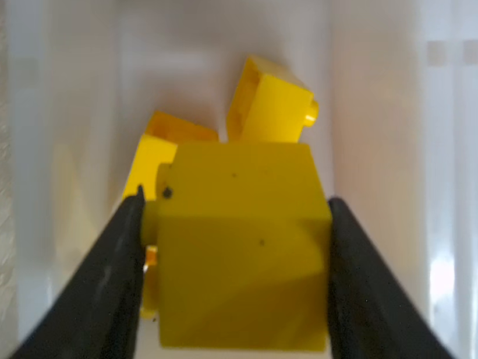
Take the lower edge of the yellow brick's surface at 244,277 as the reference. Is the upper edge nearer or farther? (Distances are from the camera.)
Nearer.
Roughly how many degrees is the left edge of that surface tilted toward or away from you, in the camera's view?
Toward me by 2 deg.
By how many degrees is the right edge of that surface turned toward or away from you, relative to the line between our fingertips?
Away from me by 2 deg.
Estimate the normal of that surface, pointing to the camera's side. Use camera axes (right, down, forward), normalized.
[0.02, 0.40, -0.92]
